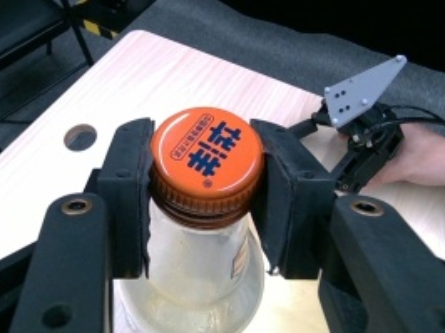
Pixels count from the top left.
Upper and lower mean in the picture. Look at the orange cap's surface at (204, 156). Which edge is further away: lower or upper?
upper
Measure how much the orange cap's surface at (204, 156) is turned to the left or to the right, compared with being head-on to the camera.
right by 4 degrees
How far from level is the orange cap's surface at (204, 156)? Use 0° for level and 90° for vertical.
4 degrees
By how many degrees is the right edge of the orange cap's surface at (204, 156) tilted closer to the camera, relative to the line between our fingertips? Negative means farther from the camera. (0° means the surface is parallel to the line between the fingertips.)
1
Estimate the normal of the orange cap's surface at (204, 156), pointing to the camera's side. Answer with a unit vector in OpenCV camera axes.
x=0.09, y=-0.56, z=-0.82
